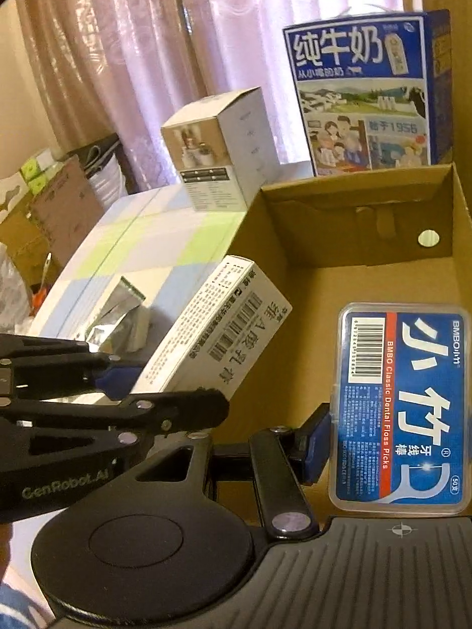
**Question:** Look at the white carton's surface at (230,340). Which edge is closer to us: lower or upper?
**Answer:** The upper edge

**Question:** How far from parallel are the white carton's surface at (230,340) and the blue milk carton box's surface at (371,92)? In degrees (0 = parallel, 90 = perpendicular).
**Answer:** 81 degrees

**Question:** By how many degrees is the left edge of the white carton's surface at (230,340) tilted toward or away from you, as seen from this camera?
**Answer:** Toward me by 31 degrees

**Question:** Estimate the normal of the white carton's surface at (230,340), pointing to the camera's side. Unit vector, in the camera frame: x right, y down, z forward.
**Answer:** x=0.51, y=0.23, z=-0.83

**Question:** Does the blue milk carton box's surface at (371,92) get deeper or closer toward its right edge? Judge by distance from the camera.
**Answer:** Closer

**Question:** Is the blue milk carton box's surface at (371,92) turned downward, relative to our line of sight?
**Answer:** Yes

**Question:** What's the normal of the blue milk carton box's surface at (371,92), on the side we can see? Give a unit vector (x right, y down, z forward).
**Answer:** x=-0.59, y=0.73, z=-0.35

